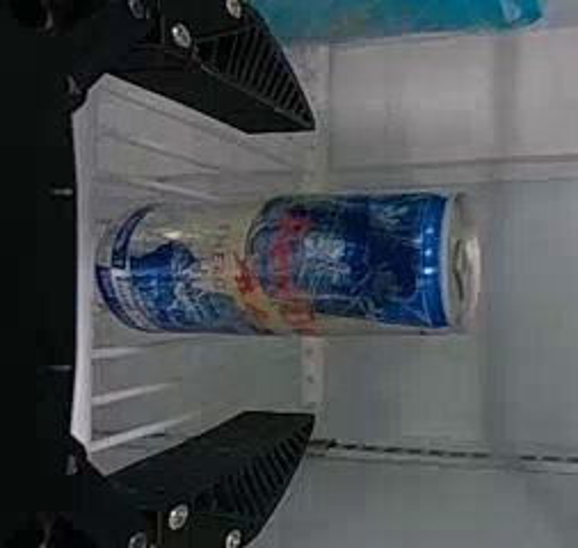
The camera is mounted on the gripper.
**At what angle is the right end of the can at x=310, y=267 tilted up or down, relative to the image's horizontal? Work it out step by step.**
Ends: right x=479, y=261; left x=96, y=276
Result: up by 2°

